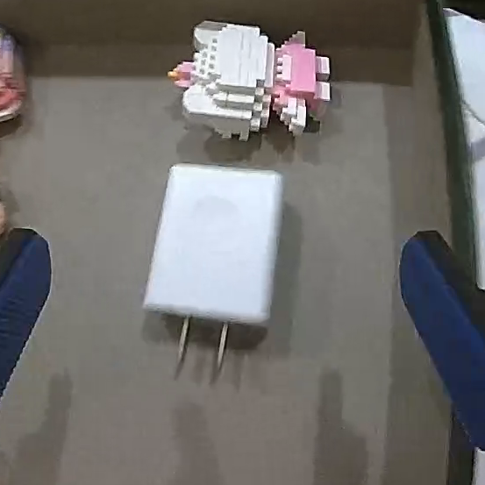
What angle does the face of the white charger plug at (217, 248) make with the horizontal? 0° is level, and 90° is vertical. 1°
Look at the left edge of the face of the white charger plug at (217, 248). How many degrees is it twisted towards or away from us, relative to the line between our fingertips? Away by 8°
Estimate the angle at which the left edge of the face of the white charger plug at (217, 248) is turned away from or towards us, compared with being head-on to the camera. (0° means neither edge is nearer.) Away by 8°
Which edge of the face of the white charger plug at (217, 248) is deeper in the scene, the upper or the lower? Upper
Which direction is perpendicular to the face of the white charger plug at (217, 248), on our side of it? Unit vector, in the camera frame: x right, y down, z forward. [-0.10, -0.27, -0.96]
